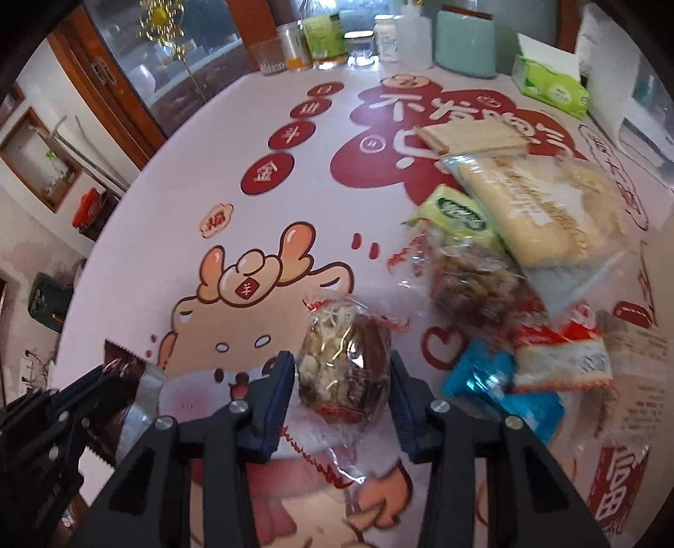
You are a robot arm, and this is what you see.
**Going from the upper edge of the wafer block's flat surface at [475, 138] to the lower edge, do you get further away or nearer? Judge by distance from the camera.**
Nearer

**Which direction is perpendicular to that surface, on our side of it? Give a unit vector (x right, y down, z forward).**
[-0.18, -0.48, -0.86]

